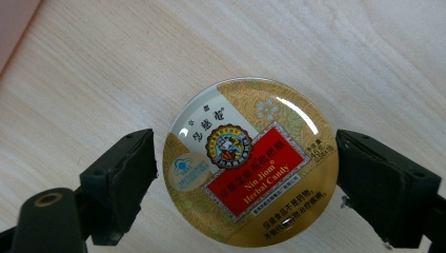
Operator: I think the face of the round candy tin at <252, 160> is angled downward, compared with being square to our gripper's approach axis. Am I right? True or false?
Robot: false
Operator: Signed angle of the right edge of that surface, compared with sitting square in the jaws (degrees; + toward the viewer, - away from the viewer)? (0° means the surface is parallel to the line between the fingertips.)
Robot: 3
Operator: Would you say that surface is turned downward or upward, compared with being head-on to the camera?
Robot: down
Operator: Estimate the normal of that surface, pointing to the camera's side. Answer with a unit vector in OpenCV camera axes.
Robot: [-0.04, 0.14, -0.99]
